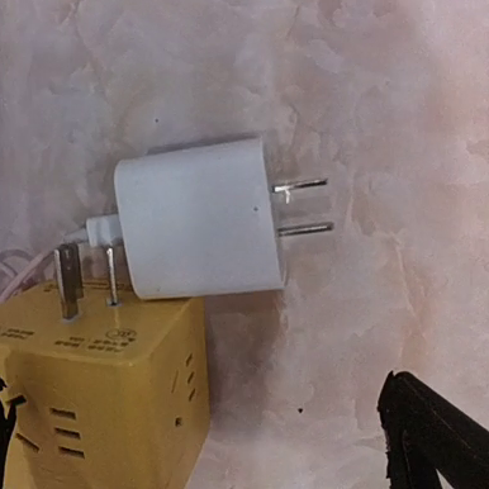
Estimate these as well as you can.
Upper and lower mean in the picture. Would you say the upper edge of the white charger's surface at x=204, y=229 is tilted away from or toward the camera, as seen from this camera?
Toward.
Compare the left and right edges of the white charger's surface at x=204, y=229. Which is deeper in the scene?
Left.
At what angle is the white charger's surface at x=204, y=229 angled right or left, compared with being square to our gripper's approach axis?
15 degrees left.
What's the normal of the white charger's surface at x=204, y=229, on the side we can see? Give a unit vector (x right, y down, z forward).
[-0.12, 0.24, -0.96]
